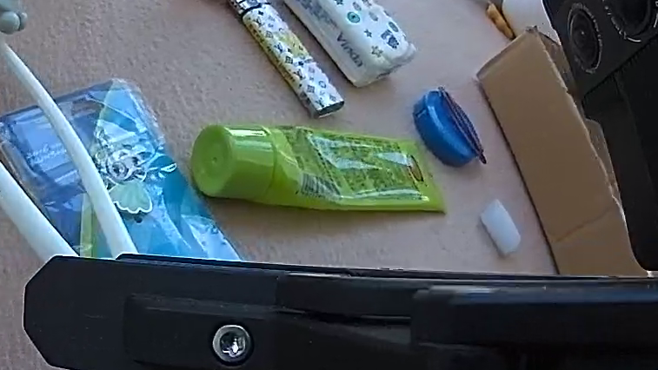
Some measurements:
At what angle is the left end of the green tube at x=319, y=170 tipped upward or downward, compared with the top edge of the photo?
5° upward
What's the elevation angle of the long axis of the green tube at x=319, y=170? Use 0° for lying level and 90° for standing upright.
8°
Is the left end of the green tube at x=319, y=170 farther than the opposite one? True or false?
false
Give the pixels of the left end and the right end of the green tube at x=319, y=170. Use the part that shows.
x=191, y=159 and x=447, y=182
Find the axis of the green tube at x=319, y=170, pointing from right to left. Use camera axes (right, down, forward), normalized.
[-0.63, -0.04, -0.77]
